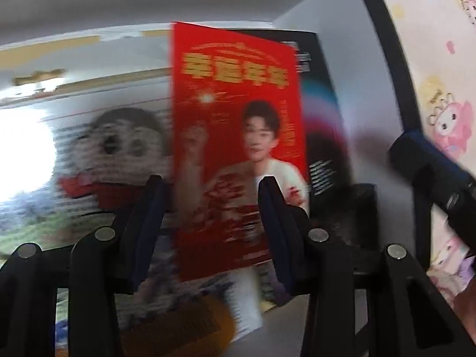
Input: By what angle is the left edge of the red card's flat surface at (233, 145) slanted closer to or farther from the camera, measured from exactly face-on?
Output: 31 deg closer to the camera
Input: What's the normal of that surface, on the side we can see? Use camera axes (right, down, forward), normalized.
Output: [0.52, 0.04, -0.85]
